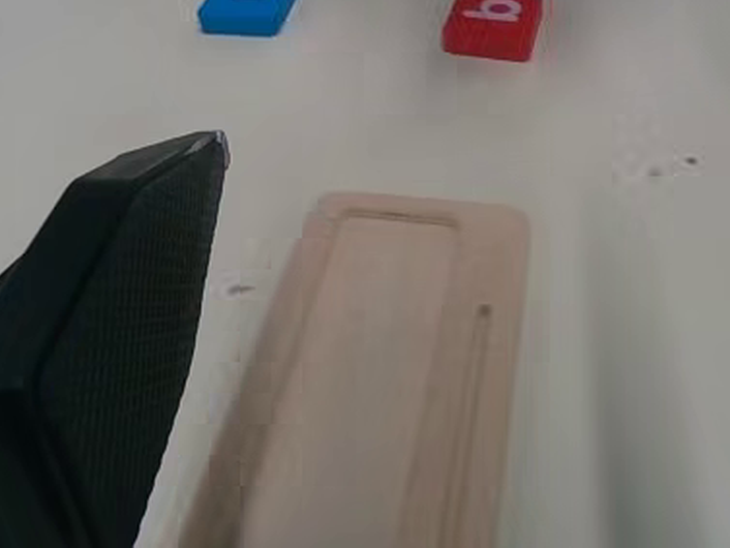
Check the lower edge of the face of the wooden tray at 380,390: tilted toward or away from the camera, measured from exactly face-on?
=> Toward
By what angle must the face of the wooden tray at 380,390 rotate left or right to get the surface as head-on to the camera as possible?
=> Turn it 8 degrees right
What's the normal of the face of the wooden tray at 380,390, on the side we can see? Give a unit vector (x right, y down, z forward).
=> (-0.13, -0.61, -0.78)
